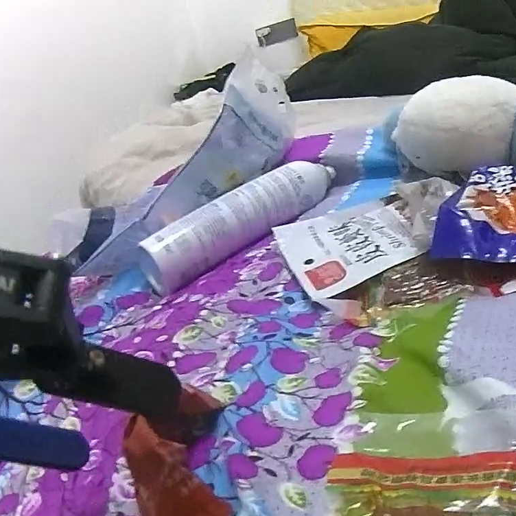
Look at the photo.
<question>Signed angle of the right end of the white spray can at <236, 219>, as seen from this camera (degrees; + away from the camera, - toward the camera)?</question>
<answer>28</answer>
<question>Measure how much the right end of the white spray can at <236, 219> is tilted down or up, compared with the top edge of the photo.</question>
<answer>30° up.</answer>
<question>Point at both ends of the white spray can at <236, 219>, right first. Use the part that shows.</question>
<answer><332, 168> and <145, 277></answer>
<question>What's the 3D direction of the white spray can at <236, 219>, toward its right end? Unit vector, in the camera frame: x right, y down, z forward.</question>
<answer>x=0.76, y=-0.47, z=0.45</answer>
